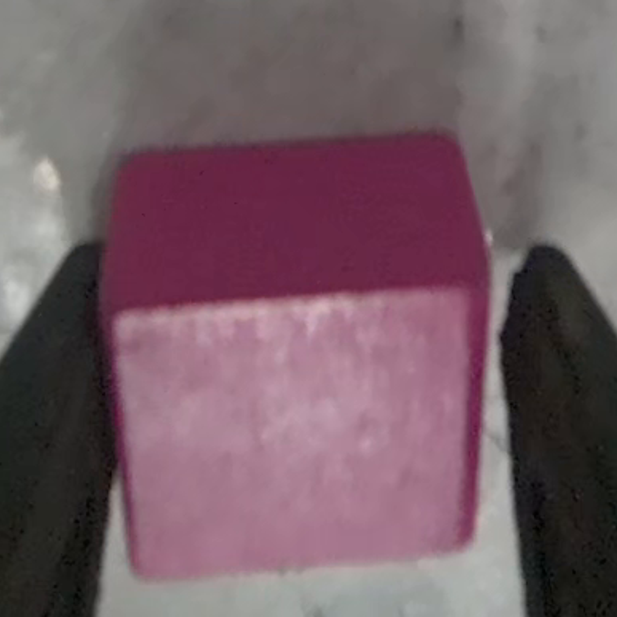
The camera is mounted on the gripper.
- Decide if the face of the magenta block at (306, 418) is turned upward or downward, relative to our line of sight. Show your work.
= Normal (right, down, forward): x=0.06, y=0.70, z=-0.71
Result: down
